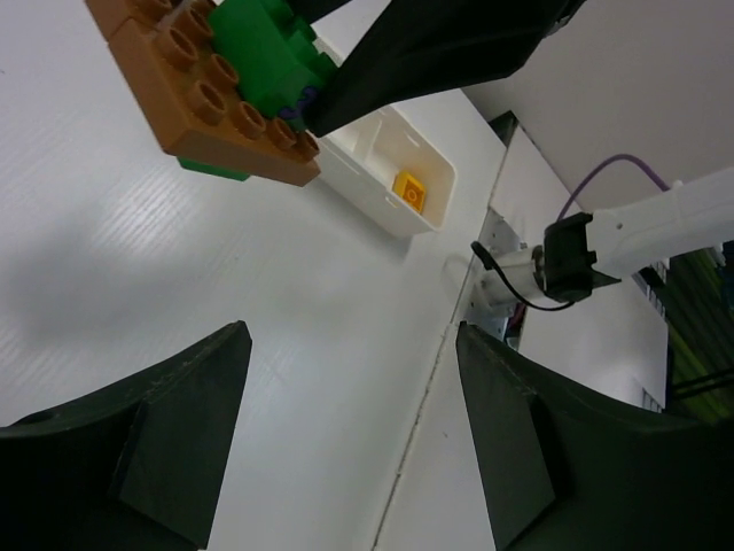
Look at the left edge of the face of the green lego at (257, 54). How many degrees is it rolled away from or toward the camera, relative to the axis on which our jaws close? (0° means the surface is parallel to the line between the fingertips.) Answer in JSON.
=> {"direction": "away", "degrees": 13}
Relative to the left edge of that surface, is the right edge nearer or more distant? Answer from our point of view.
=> nearer
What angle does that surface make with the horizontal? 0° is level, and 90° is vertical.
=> 55 degrees
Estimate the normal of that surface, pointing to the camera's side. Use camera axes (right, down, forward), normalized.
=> (-0.22, 0.07, -0.97)
